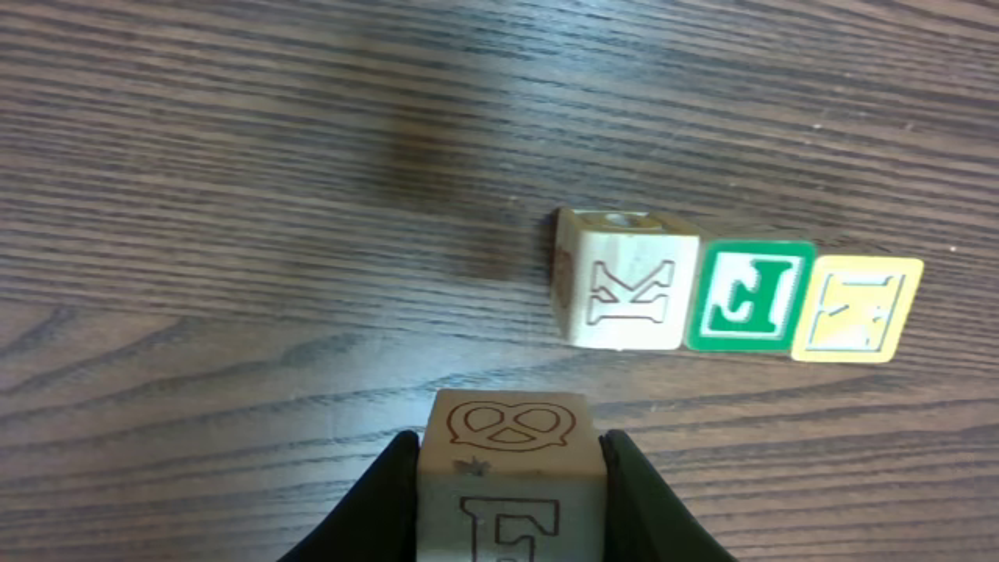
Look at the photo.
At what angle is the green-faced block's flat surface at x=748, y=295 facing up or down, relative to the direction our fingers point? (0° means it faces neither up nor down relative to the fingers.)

7 degrees up.

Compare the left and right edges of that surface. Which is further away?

The right edge.

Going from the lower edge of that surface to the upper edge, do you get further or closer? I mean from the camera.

Closer.

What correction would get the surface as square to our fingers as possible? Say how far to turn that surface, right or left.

Turn it 5 degrees left.

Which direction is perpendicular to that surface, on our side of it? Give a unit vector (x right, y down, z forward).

[0.08, 0.32, -0.94]

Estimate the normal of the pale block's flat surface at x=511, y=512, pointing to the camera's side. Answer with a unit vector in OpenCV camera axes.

[-0.01, 0.12, -0.99]

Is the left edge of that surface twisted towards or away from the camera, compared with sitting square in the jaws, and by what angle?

0 degrees.

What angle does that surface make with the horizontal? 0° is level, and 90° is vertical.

13 degrees.

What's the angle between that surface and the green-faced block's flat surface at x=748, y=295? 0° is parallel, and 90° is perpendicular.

13 degrees.

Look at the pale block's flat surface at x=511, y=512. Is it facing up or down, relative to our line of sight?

Down.

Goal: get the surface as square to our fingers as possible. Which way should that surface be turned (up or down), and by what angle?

Turn it 19 degrees down.

